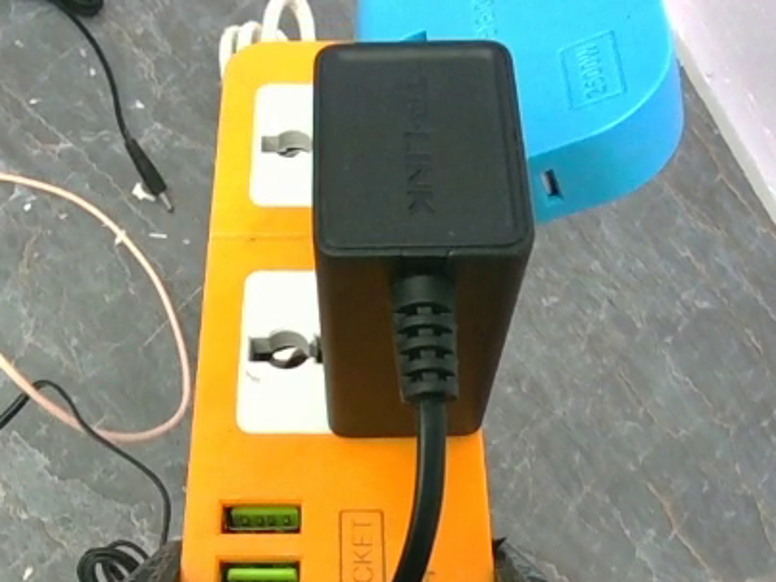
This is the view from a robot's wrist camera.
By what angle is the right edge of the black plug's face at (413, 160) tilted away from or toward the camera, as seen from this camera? 1° away from the camera
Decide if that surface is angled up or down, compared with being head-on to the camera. Up
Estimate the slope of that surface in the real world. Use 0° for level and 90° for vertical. 23°
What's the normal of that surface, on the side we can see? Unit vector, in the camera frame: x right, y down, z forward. x=-0.01, y=-0.55, z=-0.84
